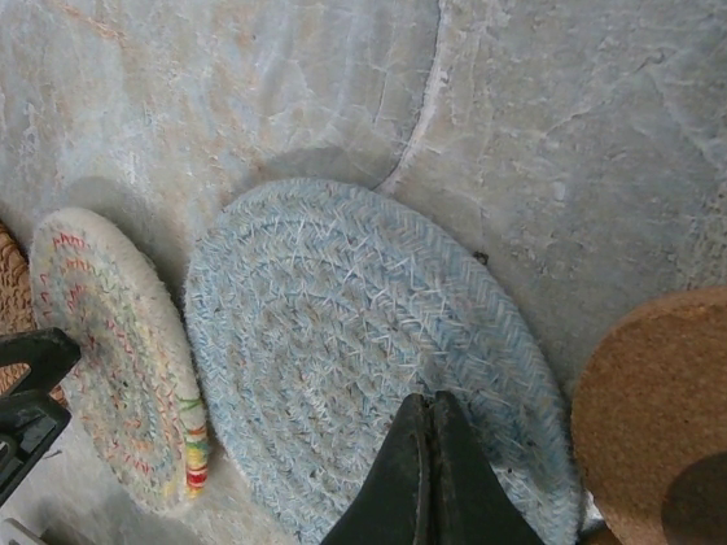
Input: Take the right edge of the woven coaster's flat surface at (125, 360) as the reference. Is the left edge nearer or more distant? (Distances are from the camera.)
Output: More distant.
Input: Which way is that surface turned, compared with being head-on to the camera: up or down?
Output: Down.
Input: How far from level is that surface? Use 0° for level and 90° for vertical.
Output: 3 degrees.
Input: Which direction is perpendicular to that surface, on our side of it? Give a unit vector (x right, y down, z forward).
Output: x=-0.65, y=0.30, z=-0.70
